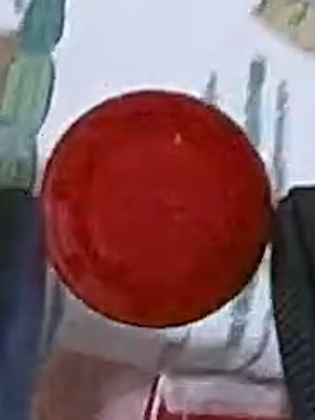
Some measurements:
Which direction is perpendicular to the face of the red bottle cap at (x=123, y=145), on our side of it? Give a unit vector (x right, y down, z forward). (-0.02, -0.18, -0.98)
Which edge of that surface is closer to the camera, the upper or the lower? Lower
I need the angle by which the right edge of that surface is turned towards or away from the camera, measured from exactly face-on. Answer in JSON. {"direction": "towards", "degrees": 3}
